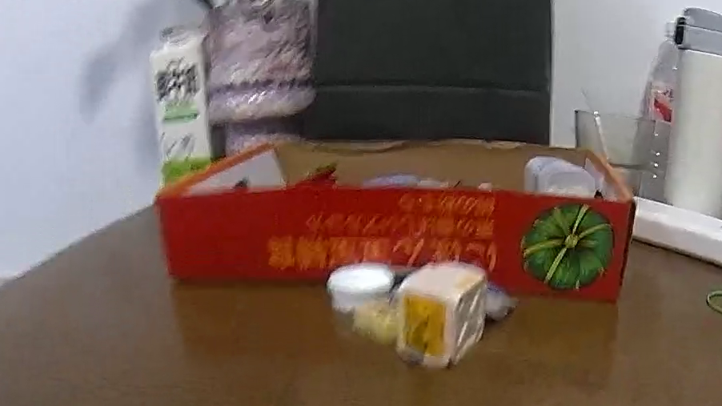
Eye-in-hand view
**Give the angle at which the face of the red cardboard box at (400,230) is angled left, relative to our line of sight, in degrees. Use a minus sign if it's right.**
10

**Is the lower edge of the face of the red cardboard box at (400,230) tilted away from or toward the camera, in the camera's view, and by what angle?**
away from the camera by 19 degrees

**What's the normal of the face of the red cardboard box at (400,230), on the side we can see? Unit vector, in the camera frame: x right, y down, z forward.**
[-0.23, 0.28, -0.93]

